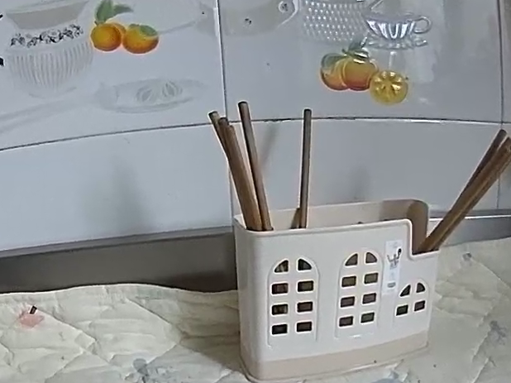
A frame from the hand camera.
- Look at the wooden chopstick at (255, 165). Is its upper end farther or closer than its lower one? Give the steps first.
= Ends: upper (242, 101); lower (267, 230)
Axis, lower to upper (right, down, forward): [-0.17, -0.94, -0.28]
Result: Closer
